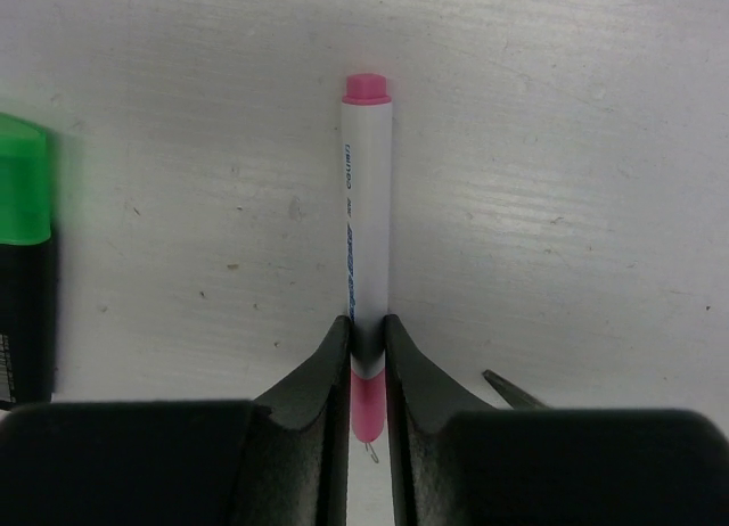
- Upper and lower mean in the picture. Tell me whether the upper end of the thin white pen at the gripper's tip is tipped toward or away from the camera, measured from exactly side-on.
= toward
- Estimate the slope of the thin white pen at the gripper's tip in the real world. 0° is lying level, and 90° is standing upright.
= 1°
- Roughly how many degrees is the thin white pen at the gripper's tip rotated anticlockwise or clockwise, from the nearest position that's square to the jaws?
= 0°
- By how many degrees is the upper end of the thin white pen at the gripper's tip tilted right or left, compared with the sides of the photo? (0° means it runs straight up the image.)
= 0°
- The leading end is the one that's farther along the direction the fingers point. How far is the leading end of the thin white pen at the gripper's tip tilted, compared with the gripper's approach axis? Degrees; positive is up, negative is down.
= 64
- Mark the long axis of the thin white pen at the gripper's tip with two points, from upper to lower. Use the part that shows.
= (x=367, y=73) and (x=367, y=459)
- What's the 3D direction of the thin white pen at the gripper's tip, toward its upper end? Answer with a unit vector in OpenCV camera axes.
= (0.00, -0.91, -0.41)
